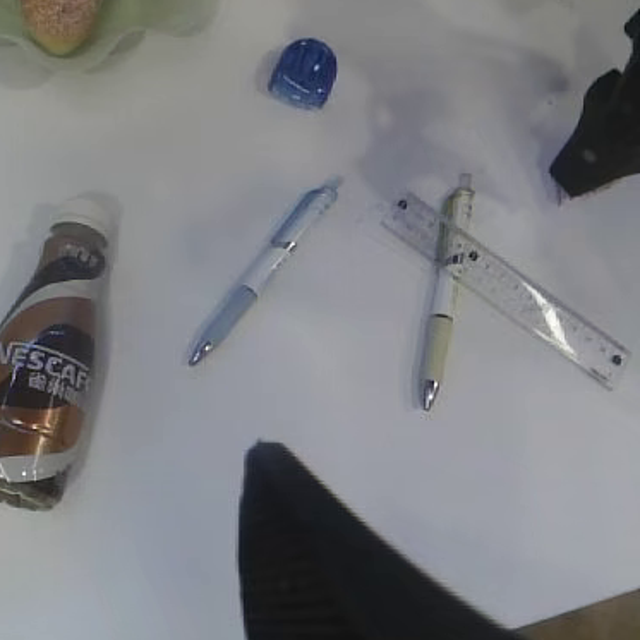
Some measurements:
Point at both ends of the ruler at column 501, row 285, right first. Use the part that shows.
column 626, row 371 and column 388, row 207
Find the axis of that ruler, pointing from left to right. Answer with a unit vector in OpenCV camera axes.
(0.80, 0.59, 0.13)
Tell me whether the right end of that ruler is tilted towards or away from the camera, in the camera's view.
away from the camera
